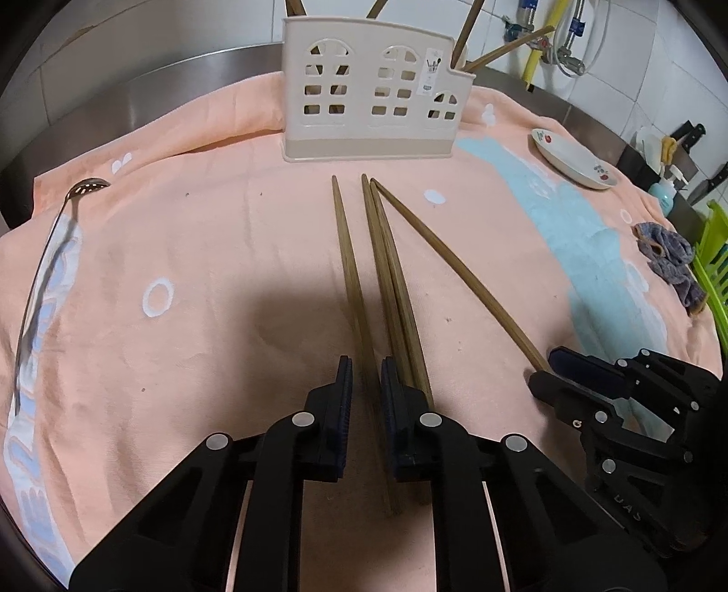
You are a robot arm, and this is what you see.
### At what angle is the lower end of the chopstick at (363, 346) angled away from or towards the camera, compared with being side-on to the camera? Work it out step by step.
Ends: lower (394, 515); upper (335, 175)
Axis, upper to lower (right, down, forward): [0.16, 0.82, -0.56]
Result: 36 degrees towards

